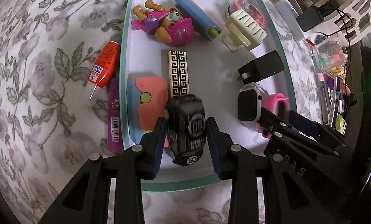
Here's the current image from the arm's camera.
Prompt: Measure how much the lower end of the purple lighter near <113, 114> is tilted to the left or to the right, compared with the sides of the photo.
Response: to the right by 2°

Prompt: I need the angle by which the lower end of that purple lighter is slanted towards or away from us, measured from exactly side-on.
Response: towards us by 3°

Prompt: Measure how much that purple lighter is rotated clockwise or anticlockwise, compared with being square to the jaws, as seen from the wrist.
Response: anticlockwise by 5°

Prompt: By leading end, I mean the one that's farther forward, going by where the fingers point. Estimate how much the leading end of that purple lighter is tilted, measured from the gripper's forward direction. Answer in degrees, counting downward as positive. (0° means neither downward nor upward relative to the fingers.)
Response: -61

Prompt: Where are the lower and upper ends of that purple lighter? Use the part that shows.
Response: <116, 152> and <114, 76>

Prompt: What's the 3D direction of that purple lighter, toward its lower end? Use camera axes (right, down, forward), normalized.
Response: x=0.08, y=1.00, z=-0.05

